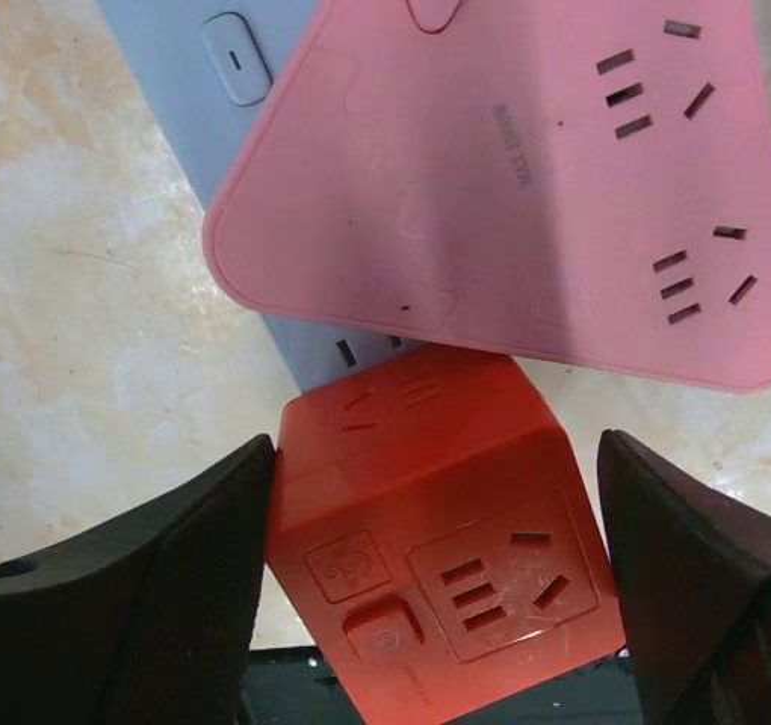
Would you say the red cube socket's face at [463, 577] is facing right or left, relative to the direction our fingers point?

Right

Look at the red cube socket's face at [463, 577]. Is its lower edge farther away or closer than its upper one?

Farther away

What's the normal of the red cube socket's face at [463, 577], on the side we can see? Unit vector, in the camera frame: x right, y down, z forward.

x=0.07, y=0.24, z=-0.97

